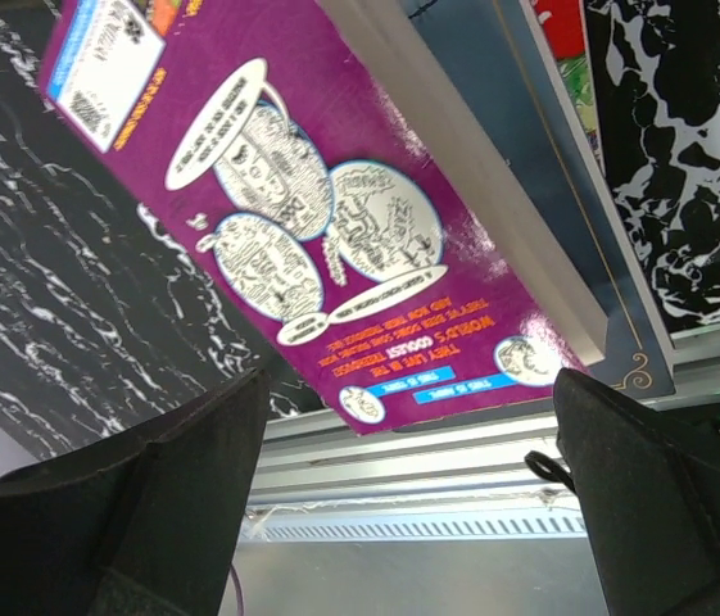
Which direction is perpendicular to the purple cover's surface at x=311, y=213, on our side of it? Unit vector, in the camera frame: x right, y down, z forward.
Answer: [-0.44, 0.58, -0.68]
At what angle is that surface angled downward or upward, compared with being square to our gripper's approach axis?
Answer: 11° upward
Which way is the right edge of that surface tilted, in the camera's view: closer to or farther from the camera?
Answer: Closer to the camera
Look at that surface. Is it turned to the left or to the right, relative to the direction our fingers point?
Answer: To the left
